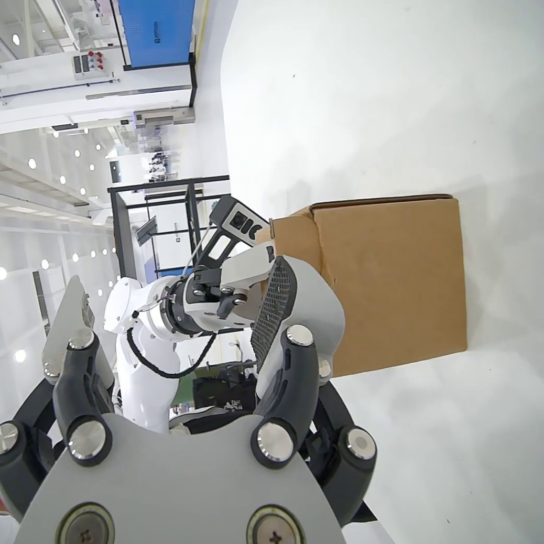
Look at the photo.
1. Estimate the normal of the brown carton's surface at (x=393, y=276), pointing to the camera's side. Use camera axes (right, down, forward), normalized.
(0.17, 0.05, -0.98)
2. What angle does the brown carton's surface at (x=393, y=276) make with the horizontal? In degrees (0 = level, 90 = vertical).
78 degrees
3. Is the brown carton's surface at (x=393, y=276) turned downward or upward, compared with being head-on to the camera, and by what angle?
down by 4 degrees
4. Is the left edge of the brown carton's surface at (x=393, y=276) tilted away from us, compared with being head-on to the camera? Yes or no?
no
